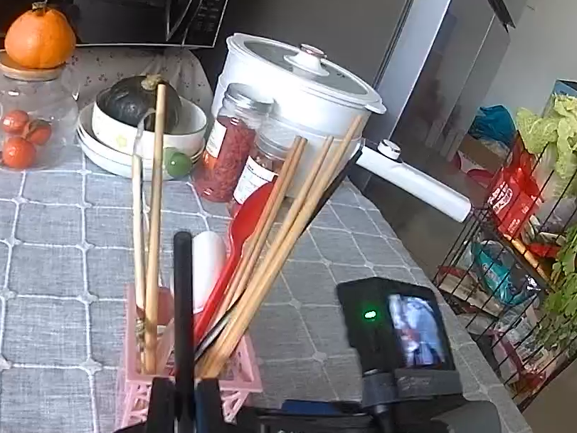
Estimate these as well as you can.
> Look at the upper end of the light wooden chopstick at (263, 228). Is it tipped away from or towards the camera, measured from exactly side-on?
Away
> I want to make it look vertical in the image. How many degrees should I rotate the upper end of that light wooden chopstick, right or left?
Turn it left by 24°
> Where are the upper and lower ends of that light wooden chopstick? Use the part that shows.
(302, 137) and (222, 319)
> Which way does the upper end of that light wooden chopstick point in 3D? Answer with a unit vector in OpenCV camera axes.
(0.39, -0.90, 0.18)
